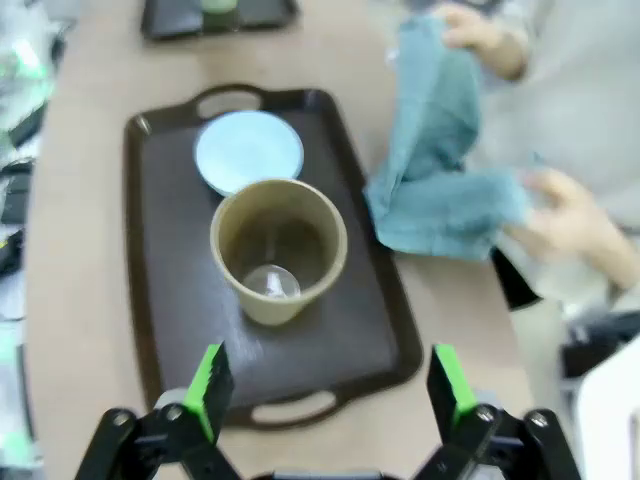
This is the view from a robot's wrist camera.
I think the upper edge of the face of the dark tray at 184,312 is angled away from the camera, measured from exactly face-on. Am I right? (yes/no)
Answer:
yes
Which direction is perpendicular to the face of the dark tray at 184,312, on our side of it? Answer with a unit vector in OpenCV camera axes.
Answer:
x=0.17, y=-0.38, z=-0.91
